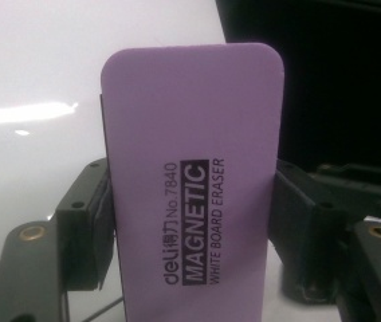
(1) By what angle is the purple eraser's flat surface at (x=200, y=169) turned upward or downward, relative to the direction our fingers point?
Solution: 7° upward.
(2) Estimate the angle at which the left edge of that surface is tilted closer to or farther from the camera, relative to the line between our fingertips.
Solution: 1° closer to the camera.
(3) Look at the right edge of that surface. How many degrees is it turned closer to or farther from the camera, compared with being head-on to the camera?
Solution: 8° farther from the camera.
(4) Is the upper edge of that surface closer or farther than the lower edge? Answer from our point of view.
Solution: Closer.
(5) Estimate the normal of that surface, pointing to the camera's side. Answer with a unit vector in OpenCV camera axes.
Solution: x=0.11, y=0.18, z=-0.98
